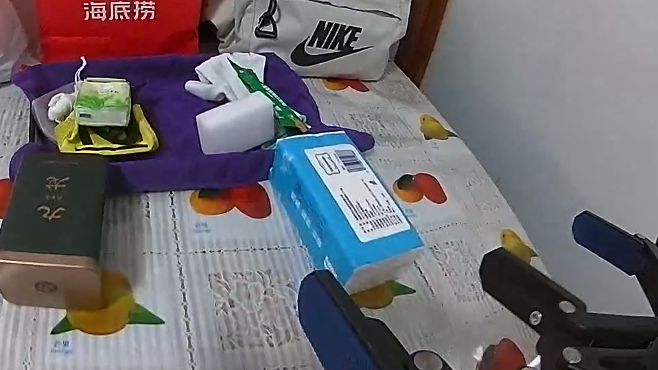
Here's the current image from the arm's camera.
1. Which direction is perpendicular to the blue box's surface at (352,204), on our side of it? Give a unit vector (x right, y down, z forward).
x=0.34, y=-0.68, z=-0.66
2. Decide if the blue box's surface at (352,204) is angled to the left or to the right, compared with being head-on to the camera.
to the right
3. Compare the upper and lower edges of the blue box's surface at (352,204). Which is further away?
the upper edge
